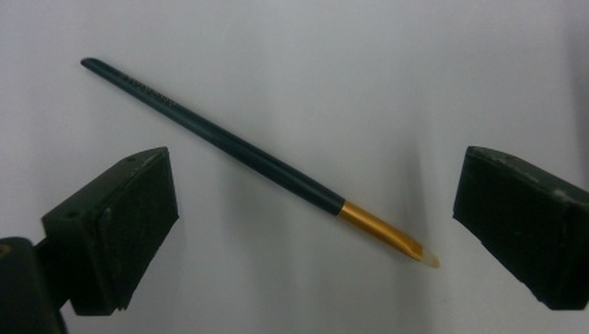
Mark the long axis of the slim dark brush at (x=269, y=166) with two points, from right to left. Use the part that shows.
(x=439, y=264) and (x=83, y=58)
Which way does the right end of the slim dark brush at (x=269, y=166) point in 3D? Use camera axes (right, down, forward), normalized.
x=0.87, y=0.50, z=0.00
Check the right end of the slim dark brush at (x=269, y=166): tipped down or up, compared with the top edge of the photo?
Down.
